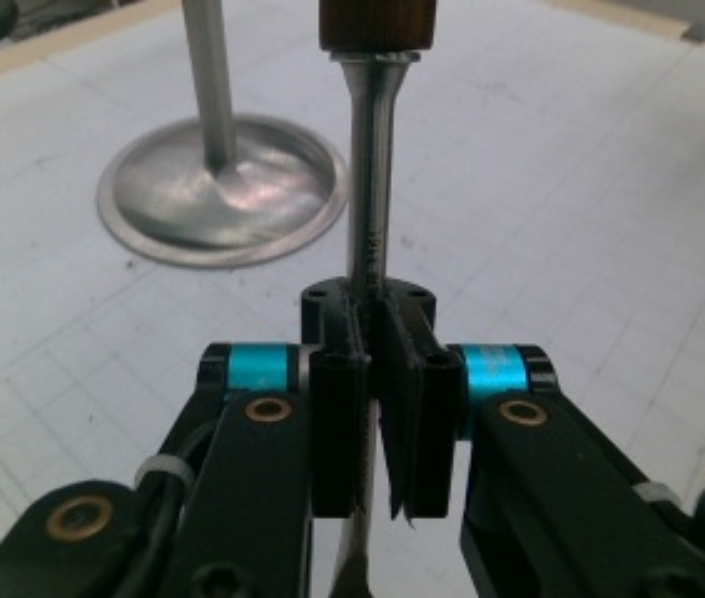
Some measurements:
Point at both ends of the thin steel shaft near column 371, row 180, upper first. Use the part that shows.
column 374, row 53 and column 368, row 298
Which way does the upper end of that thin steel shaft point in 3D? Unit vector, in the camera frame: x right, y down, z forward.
(0.02, -0.97, -0.23)
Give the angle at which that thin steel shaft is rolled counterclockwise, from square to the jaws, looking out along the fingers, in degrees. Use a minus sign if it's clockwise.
0
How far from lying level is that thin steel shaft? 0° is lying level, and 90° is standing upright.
55 degrees
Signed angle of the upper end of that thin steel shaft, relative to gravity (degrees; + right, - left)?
-7
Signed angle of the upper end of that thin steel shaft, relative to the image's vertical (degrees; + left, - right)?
-1
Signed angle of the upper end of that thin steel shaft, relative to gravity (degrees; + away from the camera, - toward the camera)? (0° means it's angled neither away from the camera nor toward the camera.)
35
